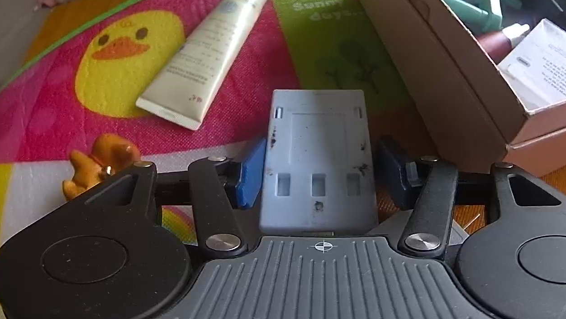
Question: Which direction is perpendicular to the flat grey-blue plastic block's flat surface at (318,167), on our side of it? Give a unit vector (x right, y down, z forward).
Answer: (-0.08, -0.49, -0.87)

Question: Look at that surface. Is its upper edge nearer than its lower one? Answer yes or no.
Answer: no

